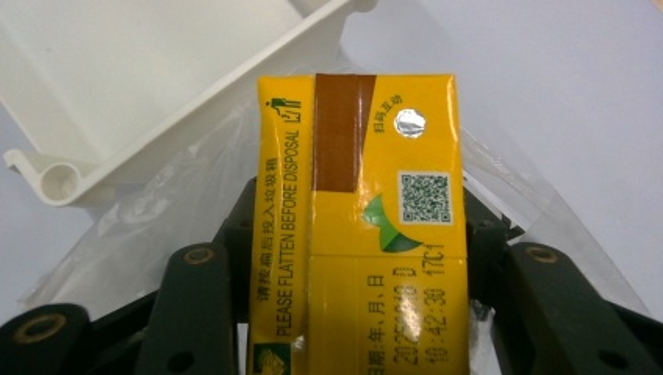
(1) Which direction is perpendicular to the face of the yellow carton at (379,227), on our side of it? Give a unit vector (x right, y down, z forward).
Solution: [-0.02, -0.23, -0.97]
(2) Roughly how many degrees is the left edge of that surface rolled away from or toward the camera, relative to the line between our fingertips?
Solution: away by 2°
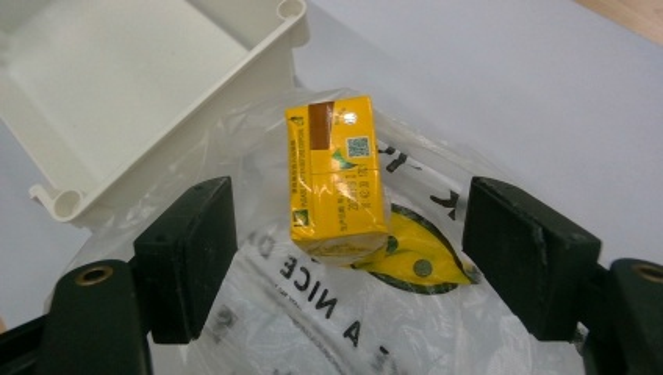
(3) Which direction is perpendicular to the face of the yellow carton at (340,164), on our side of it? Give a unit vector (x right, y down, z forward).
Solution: [-0.10, -0.33, -0.94]
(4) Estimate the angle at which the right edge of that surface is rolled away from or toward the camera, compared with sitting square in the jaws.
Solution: toward by 6°
